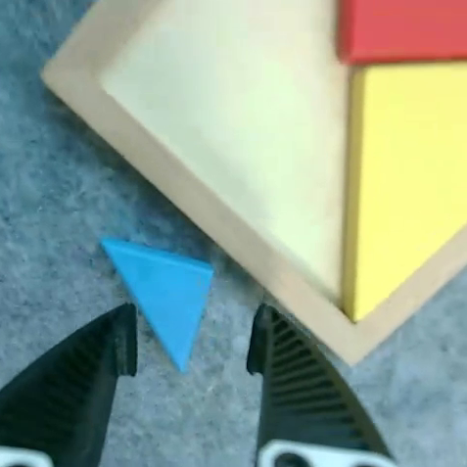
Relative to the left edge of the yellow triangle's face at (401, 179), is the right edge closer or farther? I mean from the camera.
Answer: farther
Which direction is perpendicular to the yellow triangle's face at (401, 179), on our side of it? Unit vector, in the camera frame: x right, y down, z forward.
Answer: (0.07, 0.18, -0.98)
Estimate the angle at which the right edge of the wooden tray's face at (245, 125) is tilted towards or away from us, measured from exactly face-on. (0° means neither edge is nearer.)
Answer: 7° away
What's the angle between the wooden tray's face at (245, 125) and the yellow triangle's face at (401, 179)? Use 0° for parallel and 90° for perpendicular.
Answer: 2°
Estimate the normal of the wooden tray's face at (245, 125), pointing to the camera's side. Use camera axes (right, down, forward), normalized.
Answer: (0.10, 0.17, -0.98)
